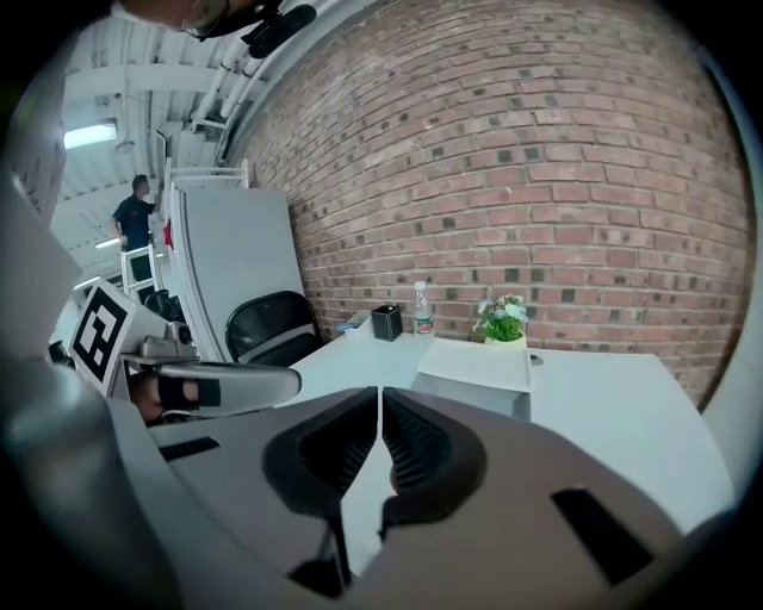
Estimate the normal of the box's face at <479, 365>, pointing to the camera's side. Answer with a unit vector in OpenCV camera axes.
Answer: [-0.15, -0.94, -0.31]
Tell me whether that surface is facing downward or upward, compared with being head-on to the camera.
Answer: Up.
